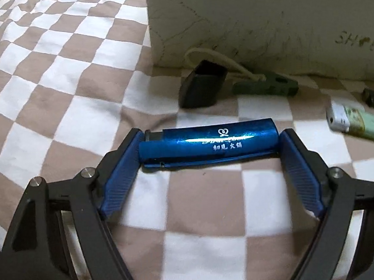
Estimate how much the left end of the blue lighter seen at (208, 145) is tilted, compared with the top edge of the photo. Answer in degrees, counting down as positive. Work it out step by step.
Ends: left (138, 151); right (278, 134)
Result: 7

